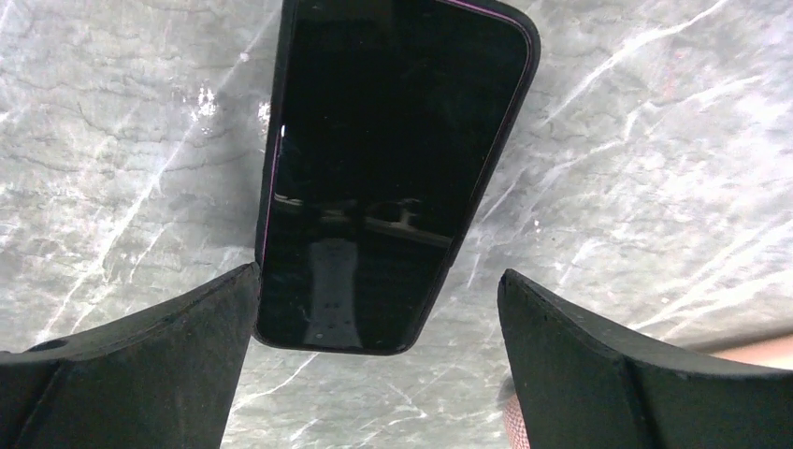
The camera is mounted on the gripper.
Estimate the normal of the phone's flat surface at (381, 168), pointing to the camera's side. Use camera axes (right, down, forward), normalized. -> (0.13, 0.54, -0.83)
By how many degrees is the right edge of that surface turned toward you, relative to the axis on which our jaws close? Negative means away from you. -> -8
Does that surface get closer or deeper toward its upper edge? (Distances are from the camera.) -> Closer
